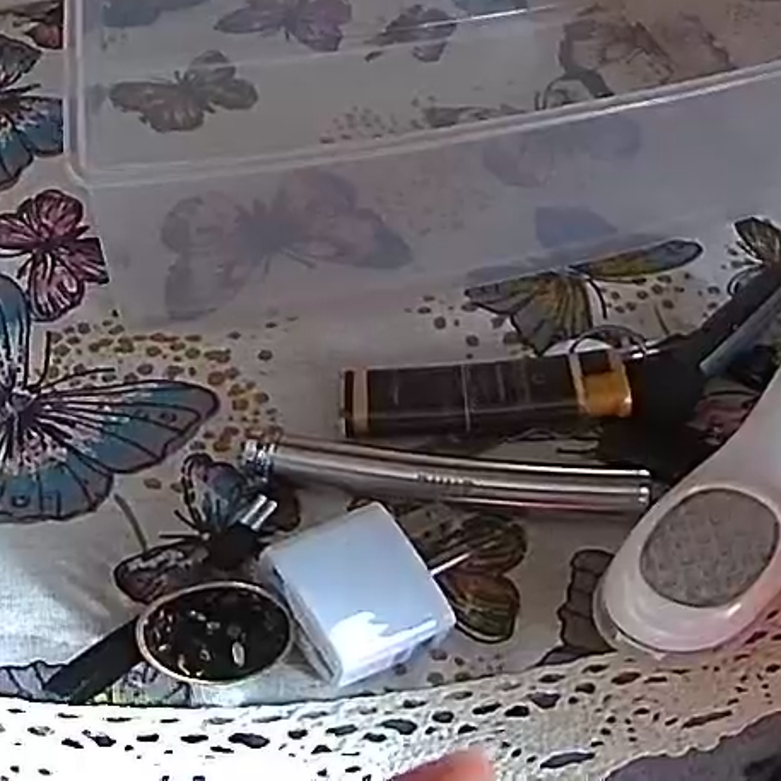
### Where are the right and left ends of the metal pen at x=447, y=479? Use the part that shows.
x=652, y=491 and x=244, y=449

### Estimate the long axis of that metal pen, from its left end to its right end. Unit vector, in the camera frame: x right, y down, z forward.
(0.99, 0.15, -0.02)

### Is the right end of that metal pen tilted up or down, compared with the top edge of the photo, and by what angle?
down by 6 degrees

